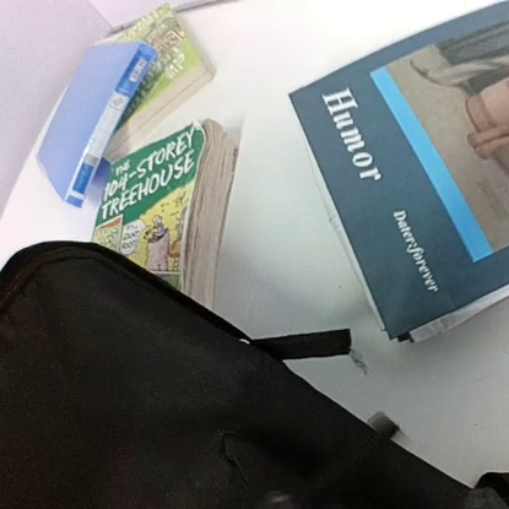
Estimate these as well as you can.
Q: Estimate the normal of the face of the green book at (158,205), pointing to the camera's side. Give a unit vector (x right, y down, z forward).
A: [-0.58, -0.30, -0.76]
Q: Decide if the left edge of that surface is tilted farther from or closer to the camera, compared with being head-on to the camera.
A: farther
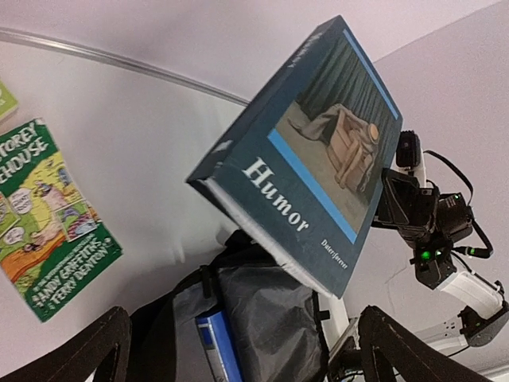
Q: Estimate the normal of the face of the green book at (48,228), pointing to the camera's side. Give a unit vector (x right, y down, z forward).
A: [0.75, -0.31, -0.59]
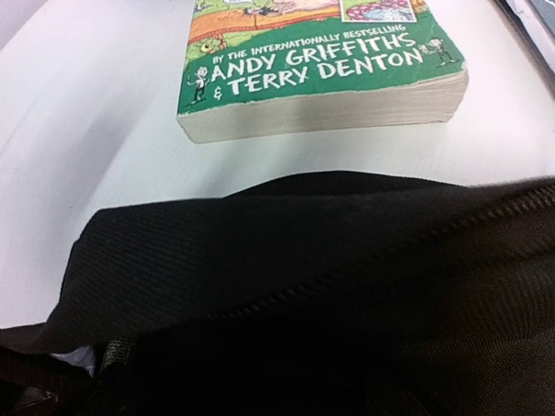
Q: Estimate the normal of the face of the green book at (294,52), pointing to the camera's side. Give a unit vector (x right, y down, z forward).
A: [-0.15, -0.36, -0.92]
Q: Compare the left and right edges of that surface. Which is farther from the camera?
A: left
